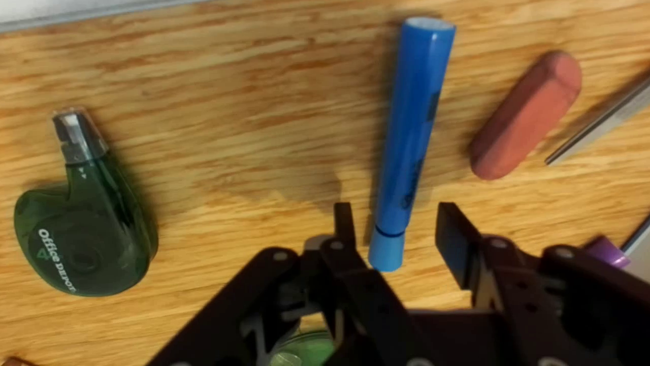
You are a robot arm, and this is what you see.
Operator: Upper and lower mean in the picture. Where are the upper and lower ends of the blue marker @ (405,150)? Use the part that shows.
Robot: (430,17) and (381,271)
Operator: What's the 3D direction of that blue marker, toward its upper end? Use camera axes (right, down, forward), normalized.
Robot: [0.04, -0.80, -0.60]
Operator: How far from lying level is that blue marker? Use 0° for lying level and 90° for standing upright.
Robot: 1°
